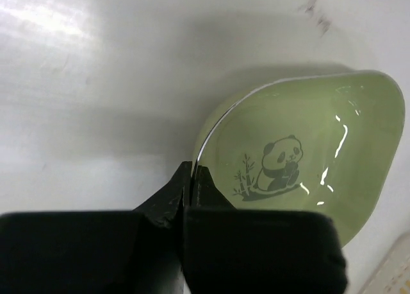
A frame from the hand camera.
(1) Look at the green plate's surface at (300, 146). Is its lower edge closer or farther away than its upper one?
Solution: Farther away
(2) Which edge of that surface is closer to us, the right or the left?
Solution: The left edge
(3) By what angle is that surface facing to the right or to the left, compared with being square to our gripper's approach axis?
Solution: 18° to the right
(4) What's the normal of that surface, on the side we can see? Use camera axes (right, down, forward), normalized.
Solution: [0.27, 0.39, -0.88]
